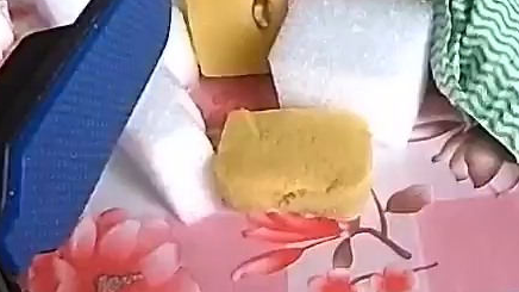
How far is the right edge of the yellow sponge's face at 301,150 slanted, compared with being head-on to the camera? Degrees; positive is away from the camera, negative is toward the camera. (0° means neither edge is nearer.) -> -5
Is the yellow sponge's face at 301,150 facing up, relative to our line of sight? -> Yes
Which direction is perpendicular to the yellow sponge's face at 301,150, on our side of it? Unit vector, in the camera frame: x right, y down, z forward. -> (-0.10, -0.65, -0.75)
